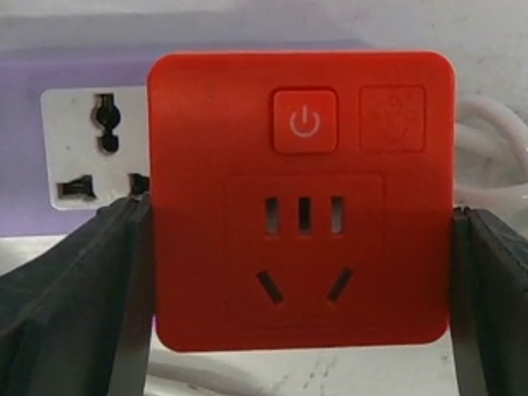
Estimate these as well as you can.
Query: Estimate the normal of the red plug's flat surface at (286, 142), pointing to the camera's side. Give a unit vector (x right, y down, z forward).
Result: (0.01, 0.20, -0.98)
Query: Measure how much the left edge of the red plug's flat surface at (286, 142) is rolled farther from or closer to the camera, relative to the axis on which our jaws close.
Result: 5 degrees closer
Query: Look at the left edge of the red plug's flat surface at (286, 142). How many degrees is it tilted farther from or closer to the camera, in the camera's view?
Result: 2 degrees closer
